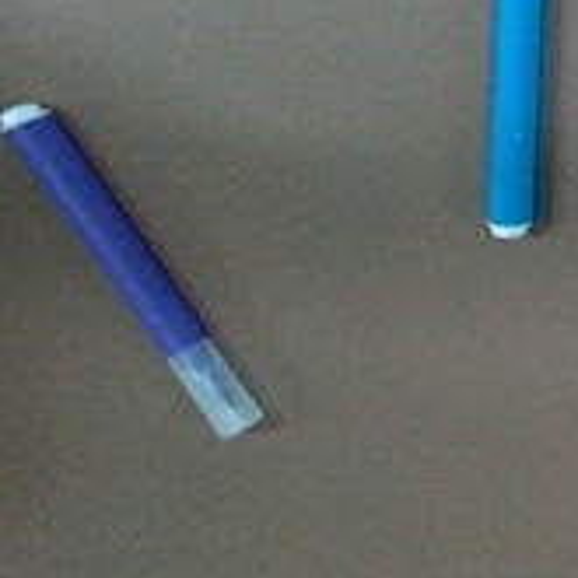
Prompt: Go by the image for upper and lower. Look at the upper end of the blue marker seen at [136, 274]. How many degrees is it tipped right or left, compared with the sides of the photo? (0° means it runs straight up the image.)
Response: Left by 35°.

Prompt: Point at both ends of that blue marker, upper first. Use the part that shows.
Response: [19, 105] and [243, 430]

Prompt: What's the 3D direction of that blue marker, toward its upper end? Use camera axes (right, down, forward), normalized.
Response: x=-0.49, y=-0.87, z=-0.04

